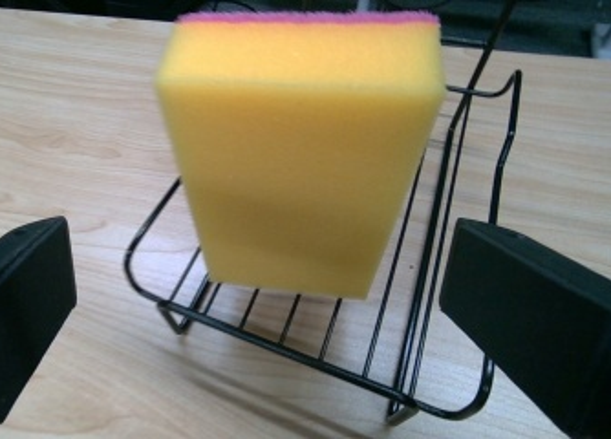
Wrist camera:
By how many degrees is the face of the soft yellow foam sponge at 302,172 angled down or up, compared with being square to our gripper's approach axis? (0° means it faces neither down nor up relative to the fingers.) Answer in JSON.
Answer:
{"direction": "down", "degrees": 35}
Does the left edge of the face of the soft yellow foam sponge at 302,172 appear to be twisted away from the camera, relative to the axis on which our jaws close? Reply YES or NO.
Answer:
YES
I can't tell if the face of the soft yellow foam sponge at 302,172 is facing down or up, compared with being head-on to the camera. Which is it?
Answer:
down
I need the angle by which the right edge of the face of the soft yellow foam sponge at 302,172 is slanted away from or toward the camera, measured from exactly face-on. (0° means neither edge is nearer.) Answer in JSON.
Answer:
{"direction": "toward", "degrees": 5}
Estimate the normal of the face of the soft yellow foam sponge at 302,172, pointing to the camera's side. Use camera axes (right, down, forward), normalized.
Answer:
(-0.06, 0.78, -0.62)
